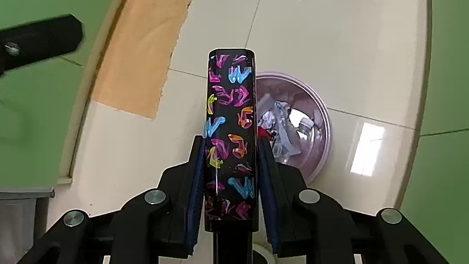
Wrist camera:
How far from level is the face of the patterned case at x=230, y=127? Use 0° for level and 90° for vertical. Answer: 18°
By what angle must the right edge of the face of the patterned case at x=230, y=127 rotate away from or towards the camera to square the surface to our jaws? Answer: turn it away from the camera by 1°
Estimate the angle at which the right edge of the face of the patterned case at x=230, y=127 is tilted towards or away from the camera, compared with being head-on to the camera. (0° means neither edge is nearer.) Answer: towards by 1°
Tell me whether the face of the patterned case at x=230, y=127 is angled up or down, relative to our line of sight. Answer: up
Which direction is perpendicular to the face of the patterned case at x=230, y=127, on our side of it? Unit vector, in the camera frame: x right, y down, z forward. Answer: (0.00, -0.17, -0.98)
